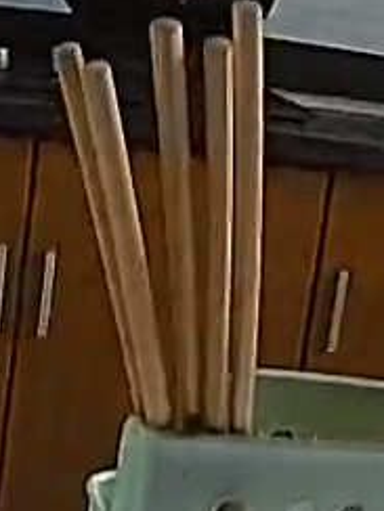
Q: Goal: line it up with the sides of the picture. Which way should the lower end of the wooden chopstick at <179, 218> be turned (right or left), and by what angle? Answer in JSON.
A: {"turn": "left", "degrees": 3}
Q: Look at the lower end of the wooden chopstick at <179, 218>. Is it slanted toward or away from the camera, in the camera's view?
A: away
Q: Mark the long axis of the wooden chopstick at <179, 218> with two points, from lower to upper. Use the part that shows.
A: <185, 420> and <167, 17>
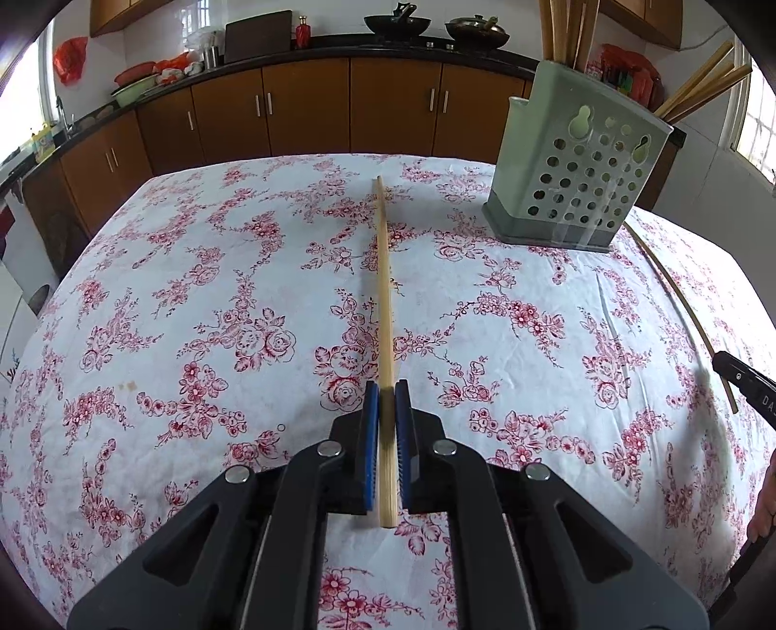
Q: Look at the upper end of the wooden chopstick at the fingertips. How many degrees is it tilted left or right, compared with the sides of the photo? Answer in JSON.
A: {"direction": "left", "degrees": 2}
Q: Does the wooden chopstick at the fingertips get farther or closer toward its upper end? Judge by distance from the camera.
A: farther
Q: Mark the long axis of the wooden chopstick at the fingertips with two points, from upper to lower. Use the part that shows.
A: <380, 176> and <390, 527>
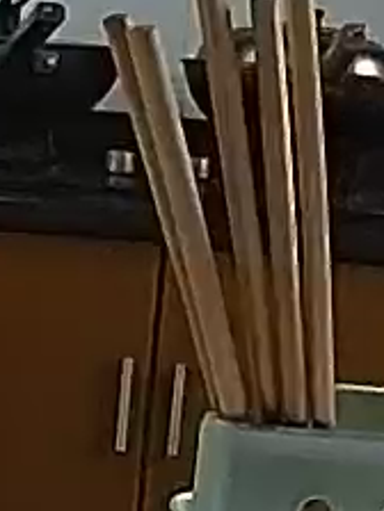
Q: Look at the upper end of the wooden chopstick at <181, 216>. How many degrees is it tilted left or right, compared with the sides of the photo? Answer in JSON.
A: {"direction": "left", "degrees": 15}
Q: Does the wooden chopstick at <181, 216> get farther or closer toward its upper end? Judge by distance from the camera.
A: closer
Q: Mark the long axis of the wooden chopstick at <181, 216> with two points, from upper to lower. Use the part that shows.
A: <124, 14> and <233, 420>
